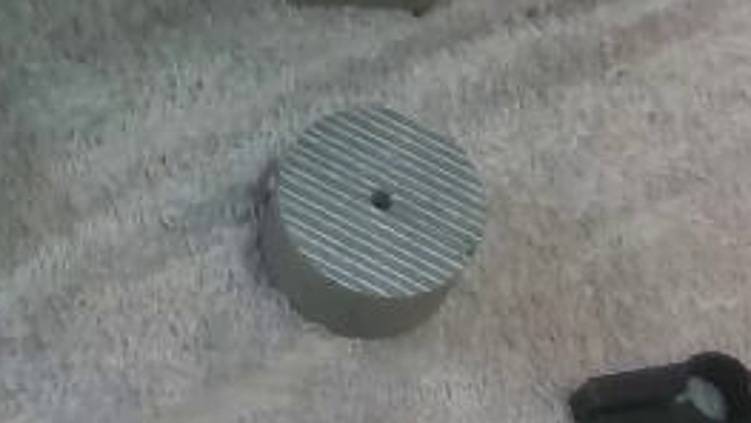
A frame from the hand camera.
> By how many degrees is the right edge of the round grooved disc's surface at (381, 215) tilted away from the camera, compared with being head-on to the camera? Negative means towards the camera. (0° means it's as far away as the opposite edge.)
13
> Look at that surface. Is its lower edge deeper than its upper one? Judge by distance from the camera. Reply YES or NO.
NO
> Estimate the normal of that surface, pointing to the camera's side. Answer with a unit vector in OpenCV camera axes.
x=0.20, y=-0.40, z=-0.90
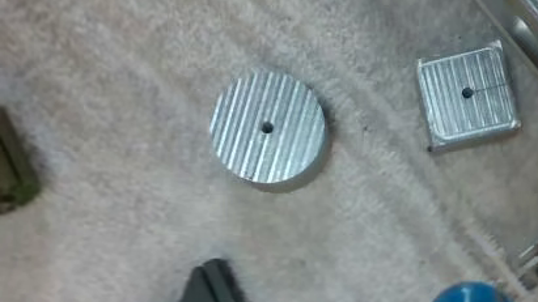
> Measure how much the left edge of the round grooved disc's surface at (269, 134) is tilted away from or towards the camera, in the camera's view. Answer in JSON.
{"direction": "away", "degrees": 10}
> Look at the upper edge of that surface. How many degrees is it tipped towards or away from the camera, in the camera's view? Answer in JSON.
{"direction": "away", "degrees": 13}
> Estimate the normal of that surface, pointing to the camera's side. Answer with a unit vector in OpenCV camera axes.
x=-0.17, y=-0.20, z=-0.97
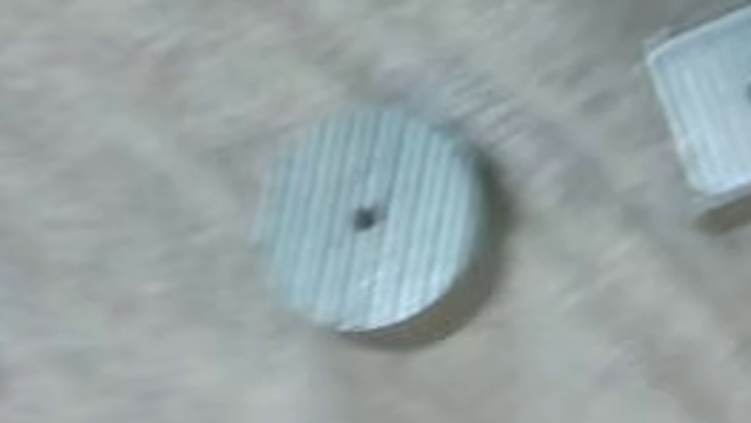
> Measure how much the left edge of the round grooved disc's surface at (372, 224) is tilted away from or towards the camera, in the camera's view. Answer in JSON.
{"direction": "away", "degrees": 17}
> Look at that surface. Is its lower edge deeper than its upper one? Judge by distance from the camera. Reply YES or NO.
NO
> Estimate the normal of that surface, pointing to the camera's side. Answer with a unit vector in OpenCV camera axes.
x=-0.28, y=-0.24, z=-0.93
